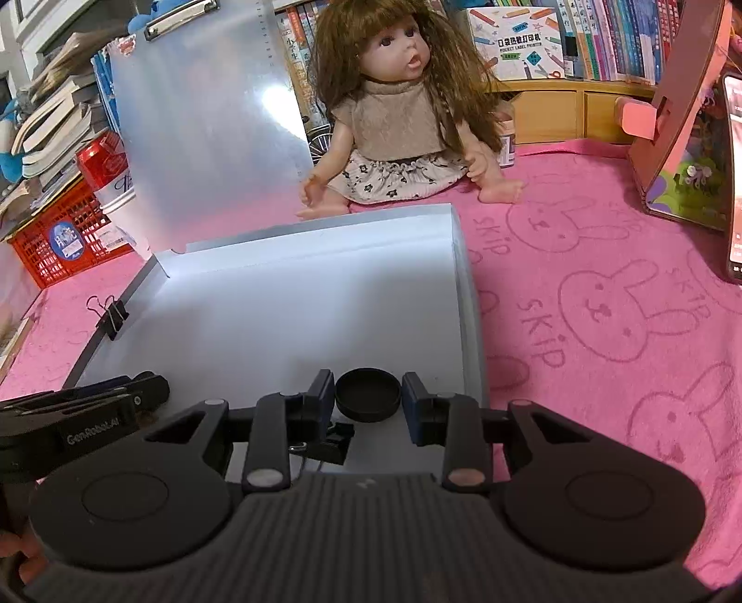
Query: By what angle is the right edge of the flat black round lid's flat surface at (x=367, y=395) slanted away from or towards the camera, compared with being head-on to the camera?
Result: 11° towards
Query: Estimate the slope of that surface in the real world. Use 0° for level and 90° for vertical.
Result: 2°
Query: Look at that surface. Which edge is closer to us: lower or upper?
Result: Lower
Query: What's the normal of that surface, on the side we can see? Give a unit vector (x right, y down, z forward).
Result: [-0.16, -0.71, -0.69]
